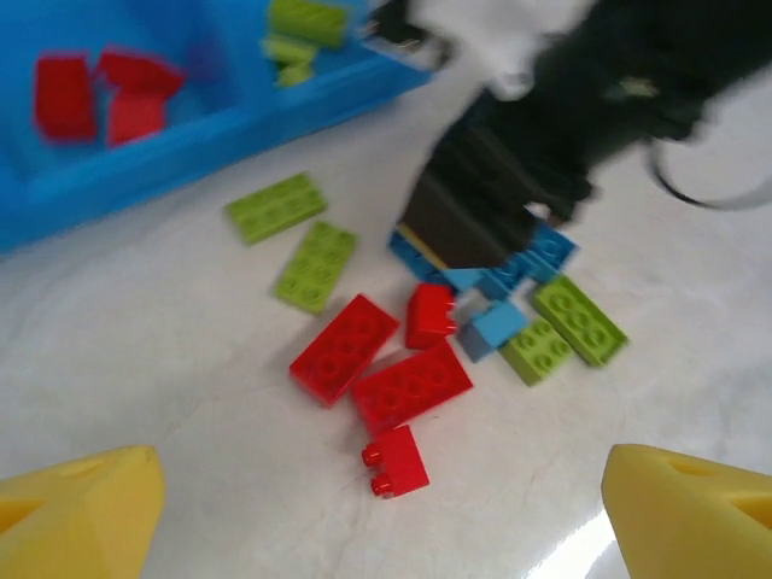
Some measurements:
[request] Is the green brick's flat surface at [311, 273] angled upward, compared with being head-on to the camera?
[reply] yes
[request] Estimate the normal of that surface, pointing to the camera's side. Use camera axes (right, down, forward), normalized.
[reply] x=0.18, y=-0.44, z=-0.88
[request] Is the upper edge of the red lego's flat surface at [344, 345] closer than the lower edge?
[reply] no
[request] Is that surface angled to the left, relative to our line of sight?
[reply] no
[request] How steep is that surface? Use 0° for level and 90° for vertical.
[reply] 4°
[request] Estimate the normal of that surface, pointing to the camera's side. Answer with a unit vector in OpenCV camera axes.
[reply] x=0.24, y=-0.40, z=-0.88
